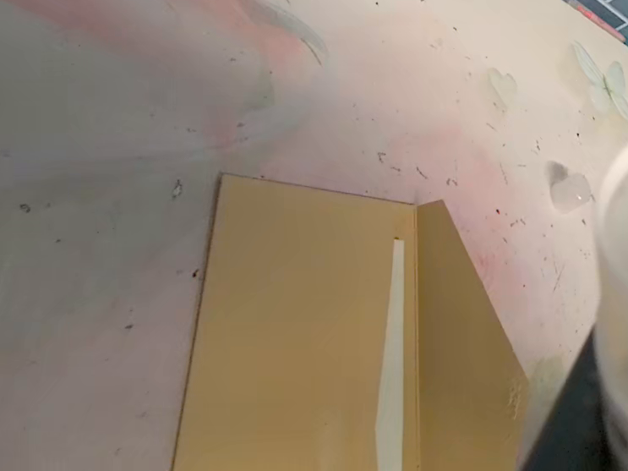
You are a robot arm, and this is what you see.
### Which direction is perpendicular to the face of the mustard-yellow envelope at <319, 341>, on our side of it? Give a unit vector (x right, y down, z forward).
[0.55, -0.29, -0.78]

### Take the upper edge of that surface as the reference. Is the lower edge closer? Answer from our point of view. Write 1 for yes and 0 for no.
1

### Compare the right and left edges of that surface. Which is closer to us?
Left

